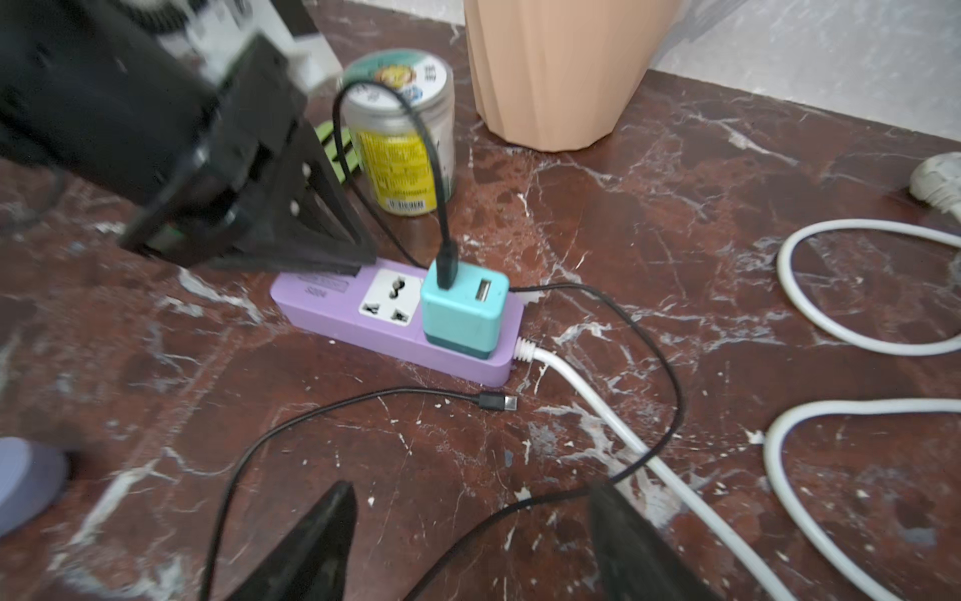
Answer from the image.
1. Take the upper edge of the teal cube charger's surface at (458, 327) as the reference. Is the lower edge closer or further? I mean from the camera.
Further.
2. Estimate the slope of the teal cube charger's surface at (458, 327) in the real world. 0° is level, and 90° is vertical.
87°.
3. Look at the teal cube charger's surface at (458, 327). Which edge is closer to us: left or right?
Right.
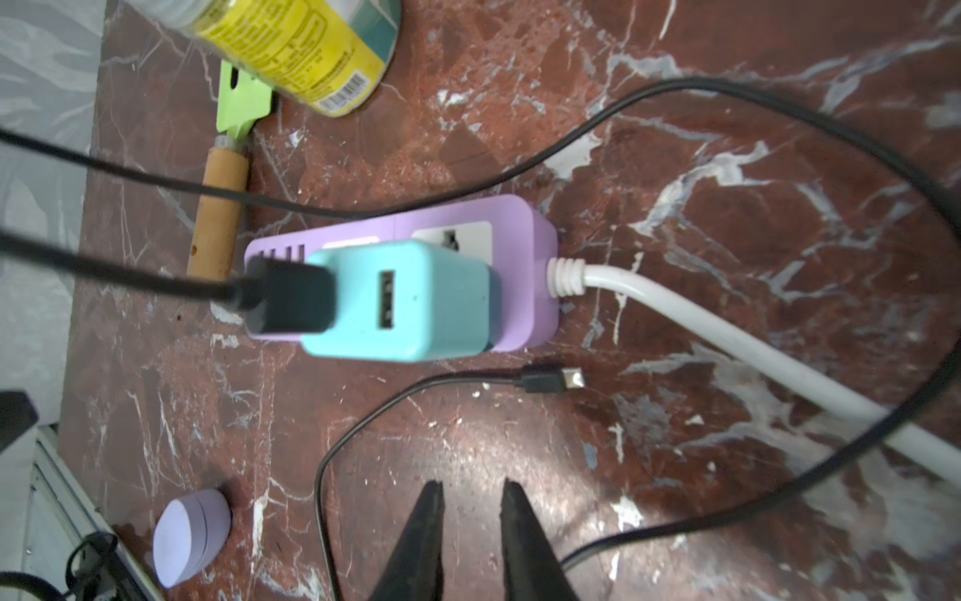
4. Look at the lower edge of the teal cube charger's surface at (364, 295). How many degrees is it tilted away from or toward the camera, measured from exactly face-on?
5° toward.
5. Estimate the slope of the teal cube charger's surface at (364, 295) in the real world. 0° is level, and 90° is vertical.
5°.
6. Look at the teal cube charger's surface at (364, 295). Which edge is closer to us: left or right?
Right.
